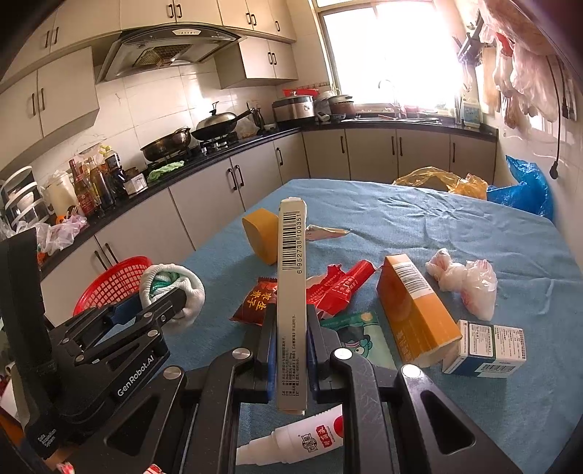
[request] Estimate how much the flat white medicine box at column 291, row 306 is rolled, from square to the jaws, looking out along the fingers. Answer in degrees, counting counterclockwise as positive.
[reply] 0
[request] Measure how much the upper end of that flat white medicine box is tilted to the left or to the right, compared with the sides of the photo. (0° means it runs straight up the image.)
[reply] 0°.
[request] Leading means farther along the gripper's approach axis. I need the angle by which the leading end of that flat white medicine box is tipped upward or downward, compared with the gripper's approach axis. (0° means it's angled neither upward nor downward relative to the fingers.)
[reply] 56° up.
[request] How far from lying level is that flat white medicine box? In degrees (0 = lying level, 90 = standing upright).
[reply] 34°.
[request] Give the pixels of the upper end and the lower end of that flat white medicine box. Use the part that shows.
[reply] column 291, row 197 and column 291, row 414
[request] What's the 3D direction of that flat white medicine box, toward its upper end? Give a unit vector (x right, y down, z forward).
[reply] [-0.01, -0.92, 0.39]
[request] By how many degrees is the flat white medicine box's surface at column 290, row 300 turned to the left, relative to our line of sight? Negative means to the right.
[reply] 7
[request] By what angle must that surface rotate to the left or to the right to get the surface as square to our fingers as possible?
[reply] Turn it 10° right.
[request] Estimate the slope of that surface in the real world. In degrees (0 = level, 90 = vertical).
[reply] 35°.
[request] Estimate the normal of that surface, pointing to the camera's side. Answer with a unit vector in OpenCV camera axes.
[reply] [-0.12, -0.39, -0.91]
